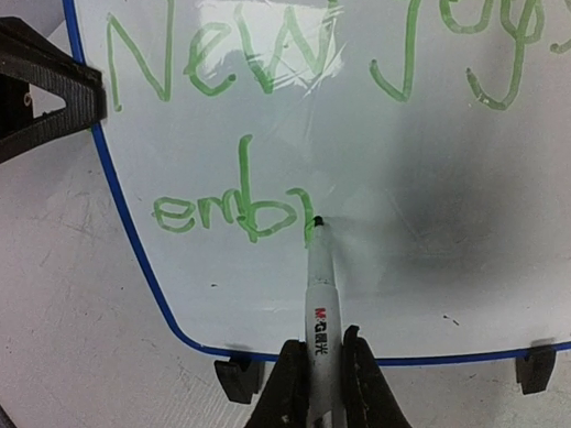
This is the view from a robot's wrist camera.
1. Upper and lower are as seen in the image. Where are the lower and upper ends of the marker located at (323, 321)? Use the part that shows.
(326, 427) and (320, 216)
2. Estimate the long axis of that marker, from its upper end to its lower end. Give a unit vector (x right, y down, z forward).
[-0.07, 0.53, -0.85]
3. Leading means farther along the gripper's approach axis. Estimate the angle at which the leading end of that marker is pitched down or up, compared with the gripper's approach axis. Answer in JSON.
{"direction": "down", "degrees": 1}
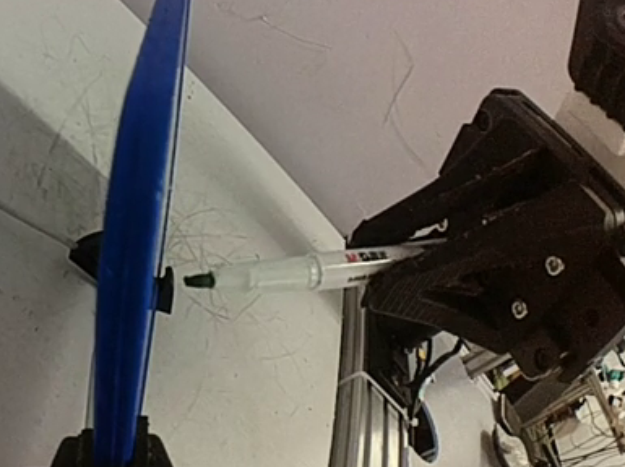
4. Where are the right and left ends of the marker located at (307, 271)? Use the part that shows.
(430, 254) and (184, 285)
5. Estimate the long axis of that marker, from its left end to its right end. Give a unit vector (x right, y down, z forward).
[0.84, -0.07, 0.54]
